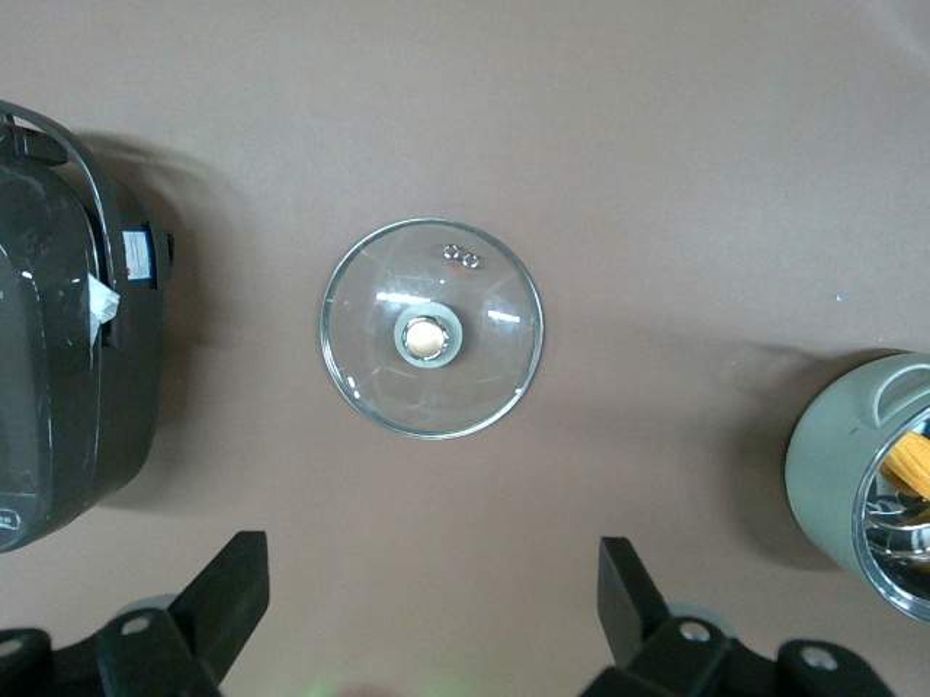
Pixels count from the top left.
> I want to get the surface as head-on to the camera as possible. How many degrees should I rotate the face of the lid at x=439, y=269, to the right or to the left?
Turn it right by 4 degrees.
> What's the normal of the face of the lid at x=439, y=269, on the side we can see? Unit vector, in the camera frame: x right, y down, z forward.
[-0.03, 0.18, -0.98]
